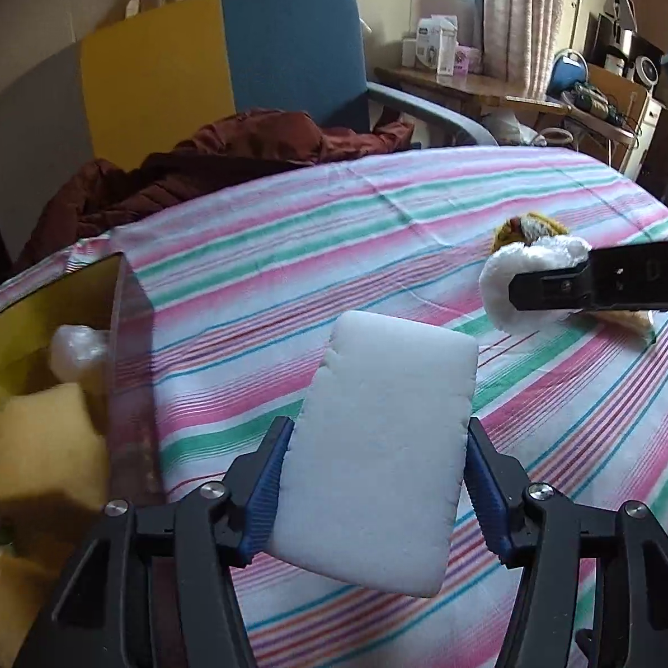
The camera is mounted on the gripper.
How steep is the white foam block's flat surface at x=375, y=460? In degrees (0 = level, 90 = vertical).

5 deg.

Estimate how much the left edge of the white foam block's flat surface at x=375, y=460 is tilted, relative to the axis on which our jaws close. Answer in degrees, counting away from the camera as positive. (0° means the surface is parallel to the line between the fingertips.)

2

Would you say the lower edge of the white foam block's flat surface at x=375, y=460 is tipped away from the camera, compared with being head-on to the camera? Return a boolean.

False

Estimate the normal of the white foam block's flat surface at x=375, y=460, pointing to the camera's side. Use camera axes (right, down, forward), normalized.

x=-0.11, y=-0.59, z=-0.80

